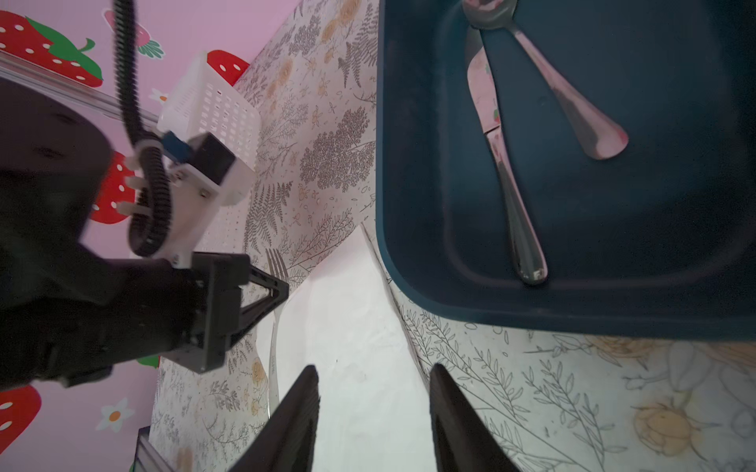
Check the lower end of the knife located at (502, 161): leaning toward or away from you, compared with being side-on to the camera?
Toward me.
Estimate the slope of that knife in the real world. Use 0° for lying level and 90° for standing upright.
1 degree.
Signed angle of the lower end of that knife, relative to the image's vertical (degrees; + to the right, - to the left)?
15
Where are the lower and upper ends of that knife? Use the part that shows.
(534, 284) and (467, 28)
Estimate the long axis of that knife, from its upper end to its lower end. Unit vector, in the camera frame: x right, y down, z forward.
x=0.09, y=0.95, z=-0.30
